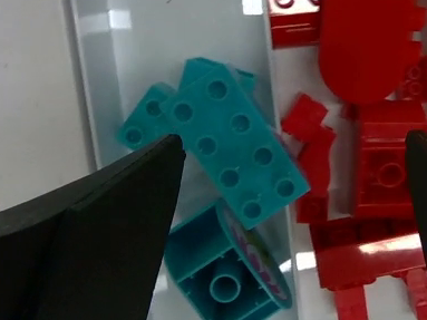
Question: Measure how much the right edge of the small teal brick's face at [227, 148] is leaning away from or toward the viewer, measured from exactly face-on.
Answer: toward by 11 degrees

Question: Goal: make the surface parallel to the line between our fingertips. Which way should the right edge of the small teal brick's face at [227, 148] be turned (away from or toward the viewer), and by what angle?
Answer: 0 degrees

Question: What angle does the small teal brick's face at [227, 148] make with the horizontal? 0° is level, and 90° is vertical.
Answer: 9 degrees

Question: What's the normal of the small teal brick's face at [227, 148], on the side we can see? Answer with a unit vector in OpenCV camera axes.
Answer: [-0.22, 0.11, -0.97]

